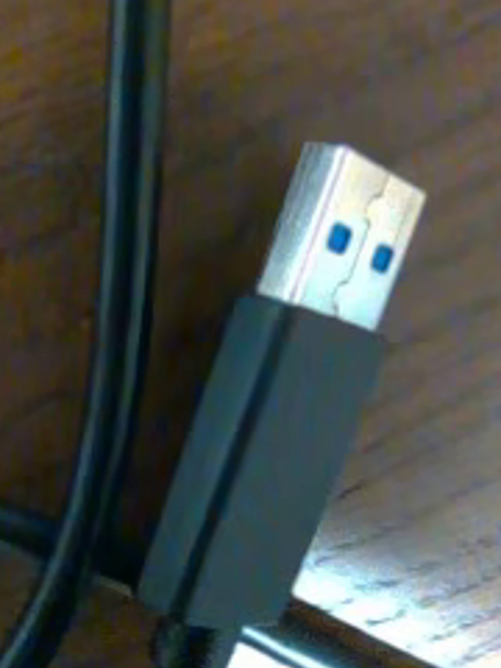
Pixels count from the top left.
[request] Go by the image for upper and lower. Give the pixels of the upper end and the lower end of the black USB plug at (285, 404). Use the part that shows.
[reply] (382, 159) and (195, 630)
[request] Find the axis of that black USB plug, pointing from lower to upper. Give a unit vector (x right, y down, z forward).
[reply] (0.35, -0.94, 0.03)
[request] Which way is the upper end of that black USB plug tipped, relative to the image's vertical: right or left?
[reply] Right.
